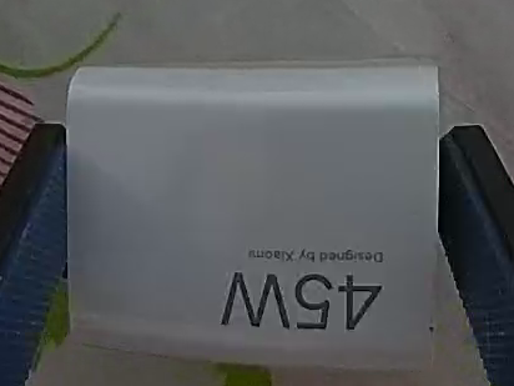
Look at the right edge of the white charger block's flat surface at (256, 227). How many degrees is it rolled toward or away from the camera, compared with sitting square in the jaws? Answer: toward by 11°
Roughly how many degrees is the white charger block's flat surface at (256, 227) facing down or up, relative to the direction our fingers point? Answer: up by 26°
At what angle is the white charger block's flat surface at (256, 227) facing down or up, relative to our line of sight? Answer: down by 9°
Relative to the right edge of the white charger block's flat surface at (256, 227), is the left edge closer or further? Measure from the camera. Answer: further
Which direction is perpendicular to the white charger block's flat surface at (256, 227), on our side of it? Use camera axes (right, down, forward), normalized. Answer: [-0.20, 0.12, -0.97]
